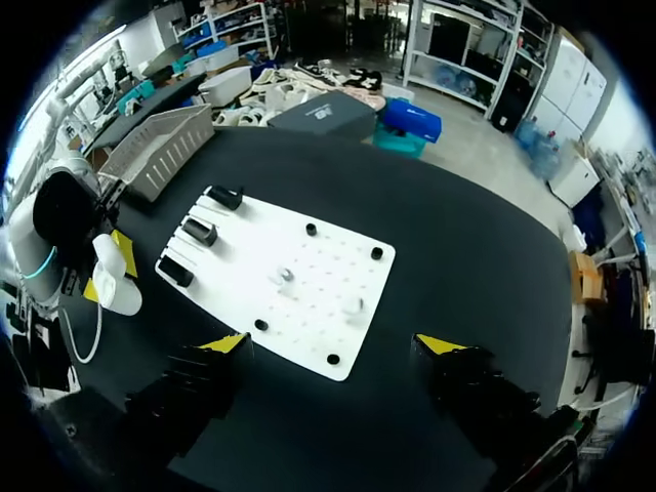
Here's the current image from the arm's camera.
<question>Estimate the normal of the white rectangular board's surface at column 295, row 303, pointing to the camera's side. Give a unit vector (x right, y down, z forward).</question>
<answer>(-0.04, -0.45, -0.89)</answer>
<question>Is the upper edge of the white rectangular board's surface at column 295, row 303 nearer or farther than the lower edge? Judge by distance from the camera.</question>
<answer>Farther.</answer>
